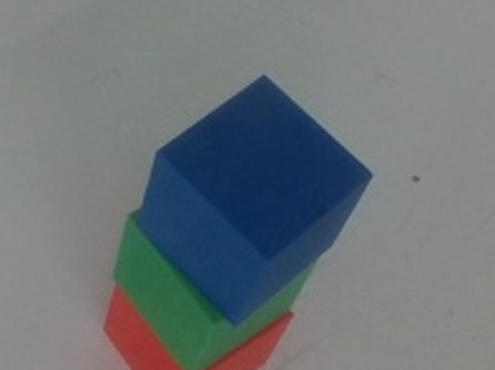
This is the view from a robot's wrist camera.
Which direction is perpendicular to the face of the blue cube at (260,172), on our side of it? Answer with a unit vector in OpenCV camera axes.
x=0.17, y=-0.48, z=-0.86
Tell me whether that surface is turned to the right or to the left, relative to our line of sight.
right
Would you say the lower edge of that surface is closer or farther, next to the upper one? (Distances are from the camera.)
closer
